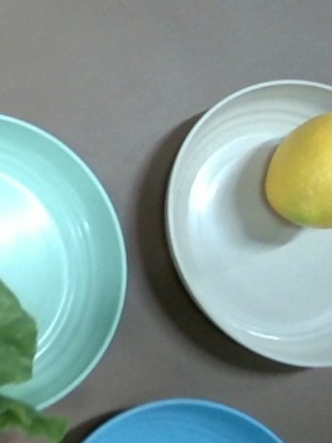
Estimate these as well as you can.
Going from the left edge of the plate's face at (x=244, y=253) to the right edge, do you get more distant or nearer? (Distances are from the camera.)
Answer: More distant.
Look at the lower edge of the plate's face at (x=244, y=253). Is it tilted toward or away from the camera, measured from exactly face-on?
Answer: Toward the camera.
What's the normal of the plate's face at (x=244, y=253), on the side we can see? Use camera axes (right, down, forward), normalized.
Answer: (0.55, -0.19, -0.81)
